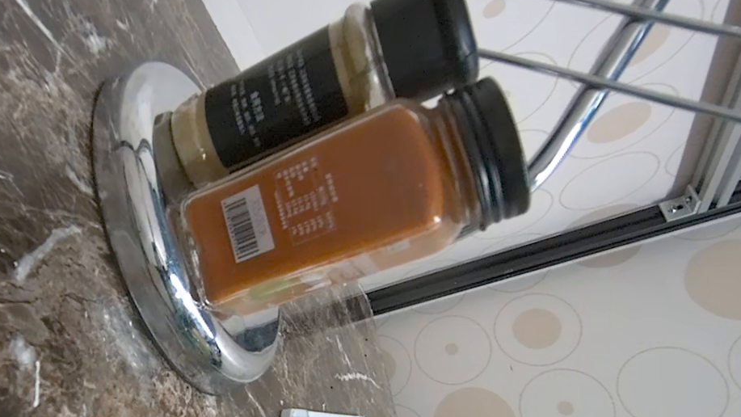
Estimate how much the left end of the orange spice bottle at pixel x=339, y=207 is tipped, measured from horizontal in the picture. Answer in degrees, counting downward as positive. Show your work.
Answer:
Ends: left x=194, y=267; right x=517, y=133
Result: 22
